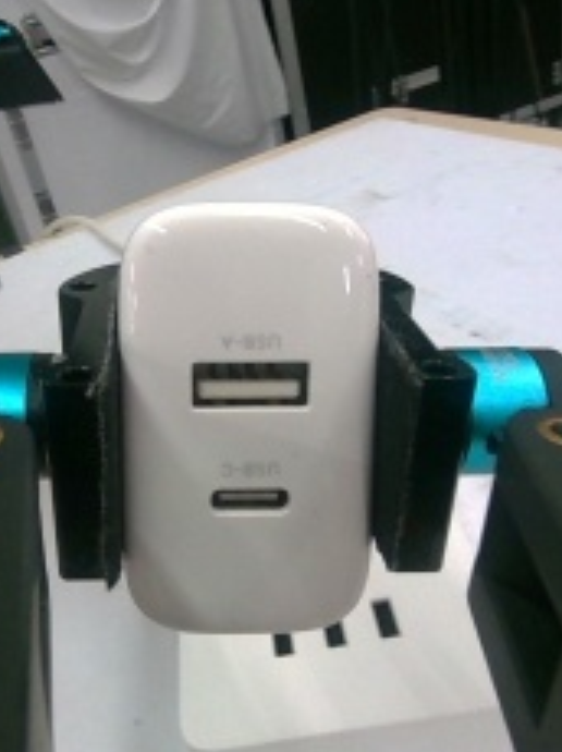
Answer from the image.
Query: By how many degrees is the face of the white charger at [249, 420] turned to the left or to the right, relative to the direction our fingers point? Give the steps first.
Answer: Normal (right, down, forward): x=0.12, y=0.13, z=-0.98
Fingers: x=-0.15, y=-0.33, z=0.93
Result: 2° to the left.
